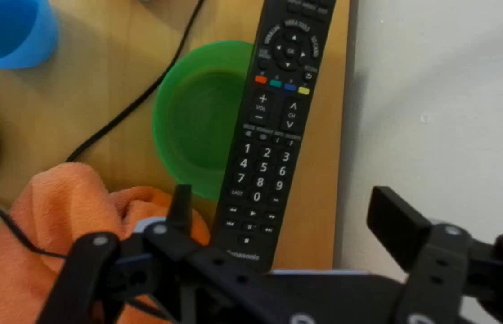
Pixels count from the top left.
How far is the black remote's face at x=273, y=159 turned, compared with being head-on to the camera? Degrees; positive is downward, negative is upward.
7
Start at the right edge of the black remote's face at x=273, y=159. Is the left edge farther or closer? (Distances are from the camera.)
Closer
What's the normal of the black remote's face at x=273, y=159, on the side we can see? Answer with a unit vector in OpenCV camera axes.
x=0.30, y=0.12, z=-0.95
